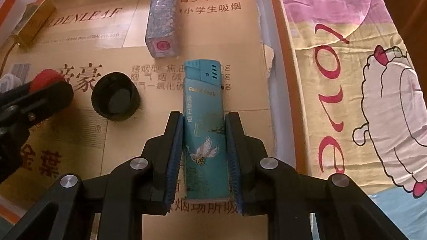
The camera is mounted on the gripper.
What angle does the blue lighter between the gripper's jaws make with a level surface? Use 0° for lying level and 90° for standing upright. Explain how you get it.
Ends: upper (201, 59); lower (209, 200)
Axis, lower to upper (right, down, forward): (-0.07, -0.93, 0.35)
Up: (-0.07, -0.32, -0.94)
Result: 1 deg
